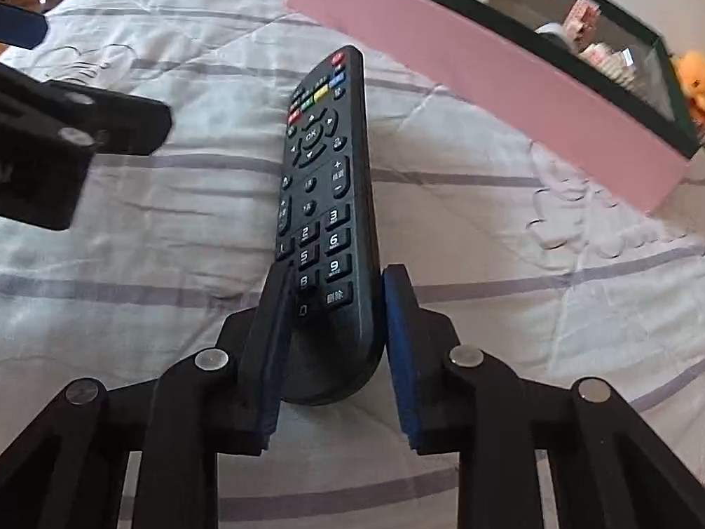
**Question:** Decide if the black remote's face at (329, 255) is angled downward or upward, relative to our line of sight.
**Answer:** Up.

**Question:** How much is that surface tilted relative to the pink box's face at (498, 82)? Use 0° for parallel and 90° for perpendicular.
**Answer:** 59°.

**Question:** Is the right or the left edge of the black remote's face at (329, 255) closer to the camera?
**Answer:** Right.

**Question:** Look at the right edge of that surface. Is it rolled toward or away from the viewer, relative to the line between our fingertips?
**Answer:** Toward.

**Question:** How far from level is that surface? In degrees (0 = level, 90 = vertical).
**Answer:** 54°.

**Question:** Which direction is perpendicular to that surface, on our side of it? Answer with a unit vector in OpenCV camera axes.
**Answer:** [-0.64, -0.35, -0.68]

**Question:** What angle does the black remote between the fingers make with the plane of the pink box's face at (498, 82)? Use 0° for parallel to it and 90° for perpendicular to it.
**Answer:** 54°.

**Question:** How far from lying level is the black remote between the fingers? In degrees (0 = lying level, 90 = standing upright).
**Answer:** 0°.

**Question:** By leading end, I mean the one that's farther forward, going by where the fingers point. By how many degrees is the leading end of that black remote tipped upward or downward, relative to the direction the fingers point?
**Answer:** Up by 32°.

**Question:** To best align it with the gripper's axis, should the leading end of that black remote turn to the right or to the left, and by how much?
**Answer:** Turn it right by 3°.

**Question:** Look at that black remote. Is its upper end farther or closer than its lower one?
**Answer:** Farther.

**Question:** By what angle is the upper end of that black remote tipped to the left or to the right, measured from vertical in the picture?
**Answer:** Left by 3°.

